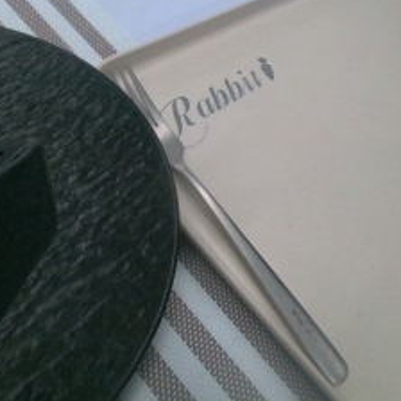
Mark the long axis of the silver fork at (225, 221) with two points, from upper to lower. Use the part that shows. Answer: (118, 69) and (340, 382)
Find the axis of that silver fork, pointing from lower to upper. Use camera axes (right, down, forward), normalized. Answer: x=-0.55, y=-0.79, z=0.28
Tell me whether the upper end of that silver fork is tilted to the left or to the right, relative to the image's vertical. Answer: left
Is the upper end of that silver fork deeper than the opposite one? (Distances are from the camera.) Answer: yes
